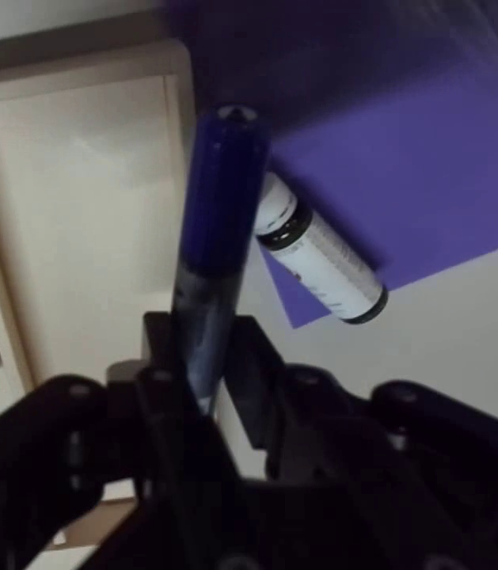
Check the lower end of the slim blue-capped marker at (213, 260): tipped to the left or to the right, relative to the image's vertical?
to the left
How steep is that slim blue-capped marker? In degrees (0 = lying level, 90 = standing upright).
5°
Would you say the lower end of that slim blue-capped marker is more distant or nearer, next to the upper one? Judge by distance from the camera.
more distant
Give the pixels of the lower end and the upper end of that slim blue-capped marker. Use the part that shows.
(192, 410) and (236, 105)
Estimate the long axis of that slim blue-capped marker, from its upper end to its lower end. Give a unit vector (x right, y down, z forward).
[-0.15, 0.89, 0.43]
